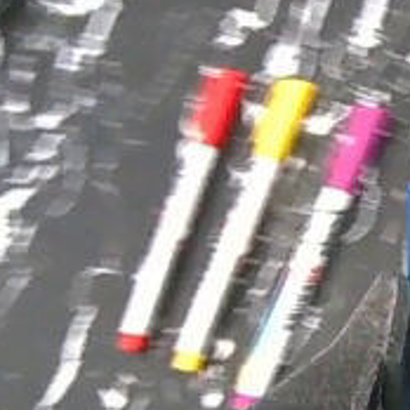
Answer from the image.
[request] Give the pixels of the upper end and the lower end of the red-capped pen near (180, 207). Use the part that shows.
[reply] (234, 69) and (125, 350)
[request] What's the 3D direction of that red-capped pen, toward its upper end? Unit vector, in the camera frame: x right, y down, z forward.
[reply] x=0.33, y=-0.92, z=0.20
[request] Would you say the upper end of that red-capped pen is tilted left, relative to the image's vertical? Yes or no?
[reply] no
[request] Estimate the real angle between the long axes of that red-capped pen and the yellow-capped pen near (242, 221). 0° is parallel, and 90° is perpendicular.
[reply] 2°
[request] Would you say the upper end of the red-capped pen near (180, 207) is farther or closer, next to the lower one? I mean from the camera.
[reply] farther
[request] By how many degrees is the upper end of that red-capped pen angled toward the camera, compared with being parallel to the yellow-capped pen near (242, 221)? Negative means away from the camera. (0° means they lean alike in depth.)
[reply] -1
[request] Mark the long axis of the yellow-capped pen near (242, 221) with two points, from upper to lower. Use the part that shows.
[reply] (300, 78) and (183, 371)
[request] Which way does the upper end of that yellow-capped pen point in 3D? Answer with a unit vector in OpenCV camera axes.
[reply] x=0.36, y=-0.91, z=0.19
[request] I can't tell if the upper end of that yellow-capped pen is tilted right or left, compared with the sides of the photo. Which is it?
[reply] right
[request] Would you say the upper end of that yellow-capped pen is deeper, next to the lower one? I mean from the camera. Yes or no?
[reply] yes
